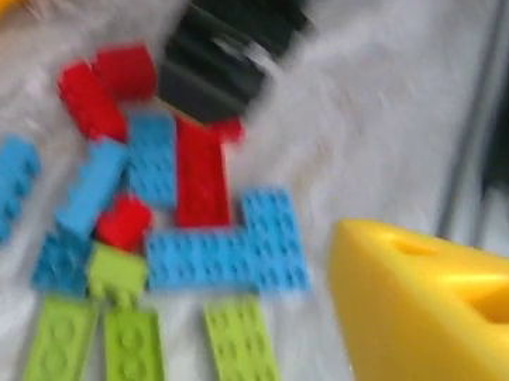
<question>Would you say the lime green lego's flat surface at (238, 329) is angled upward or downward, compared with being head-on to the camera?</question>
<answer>Upward.</answer>
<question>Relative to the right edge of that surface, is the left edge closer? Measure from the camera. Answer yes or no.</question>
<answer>Yes.</answer>
